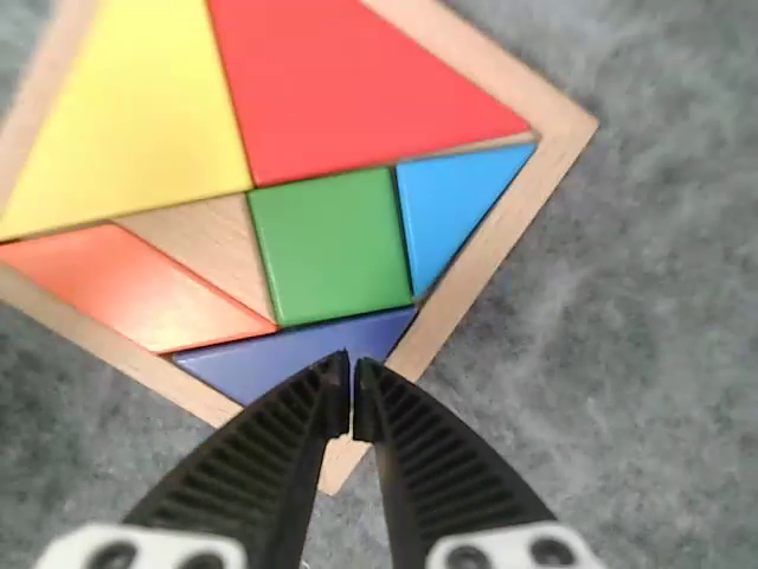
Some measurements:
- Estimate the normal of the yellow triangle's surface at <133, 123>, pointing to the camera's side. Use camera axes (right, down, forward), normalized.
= (-0.04, 0.19, -0.98)
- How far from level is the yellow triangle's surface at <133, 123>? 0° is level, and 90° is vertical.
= 3 deg.
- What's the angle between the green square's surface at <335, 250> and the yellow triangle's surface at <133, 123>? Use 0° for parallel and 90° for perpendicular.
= 3 deg.
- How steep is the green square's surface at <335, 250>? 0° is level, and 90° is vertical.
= 1 deg.
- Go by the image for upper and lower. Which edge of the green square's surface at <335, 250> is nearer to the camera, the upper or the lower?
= The upper edge.
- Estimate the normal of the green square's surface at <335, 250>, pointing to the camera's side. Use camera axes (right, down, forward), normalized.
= (0.00, 0.20, -0.98)
